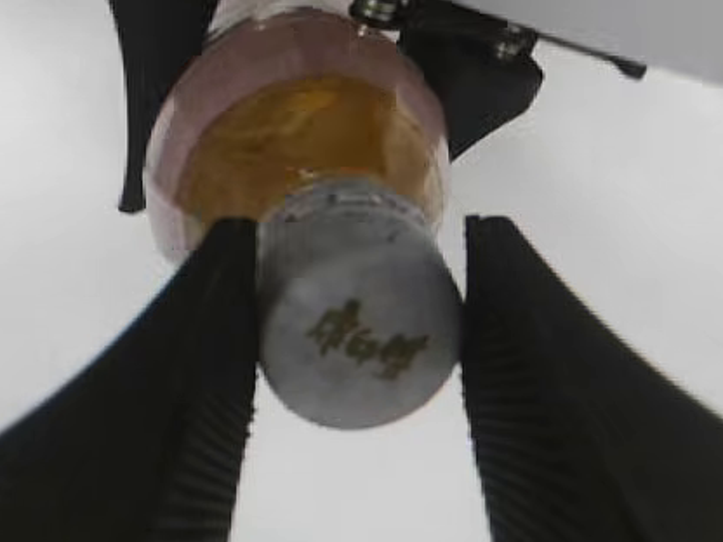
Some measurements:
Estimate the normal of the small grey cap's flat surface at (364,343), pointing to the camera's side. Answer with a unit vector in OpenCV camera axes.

x=0.08, y=0.41, z=-0.91

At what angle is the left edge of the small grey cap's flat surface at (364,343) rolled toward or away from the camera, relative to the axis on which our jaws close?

Toward by 4°

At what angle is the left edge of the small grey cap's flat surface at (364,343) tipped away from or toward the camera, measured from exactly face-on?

Toward by 5°

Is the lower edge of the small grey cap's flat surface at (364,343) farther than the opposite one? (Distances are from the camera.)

Yes

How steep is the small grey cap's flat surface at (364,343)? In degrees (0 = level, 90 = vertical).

10°

